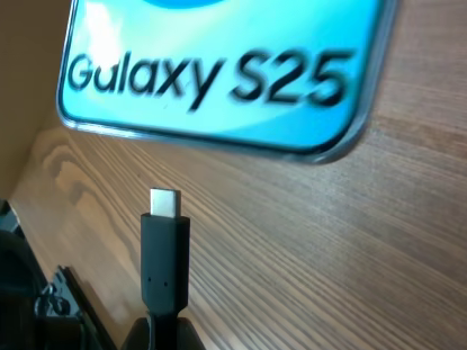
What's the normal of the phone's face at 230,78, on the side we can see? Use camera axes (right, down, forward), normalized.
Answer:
x=-0.38, y=-0.07, z=-0.92
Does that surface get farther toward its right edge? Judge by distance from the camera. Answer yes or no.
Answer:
no
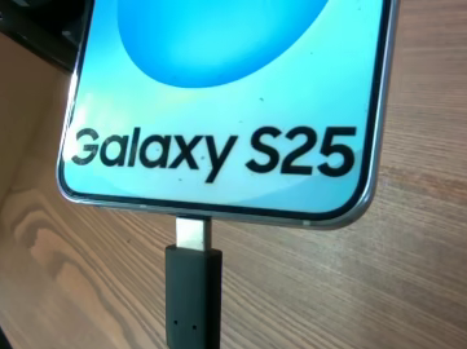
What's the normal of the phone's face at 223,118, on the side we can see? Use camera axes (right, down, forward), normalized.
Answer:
x=-0.33, y=-0.23, z=-0.92
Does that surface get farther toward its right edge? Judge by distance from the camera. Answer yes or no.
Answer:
no
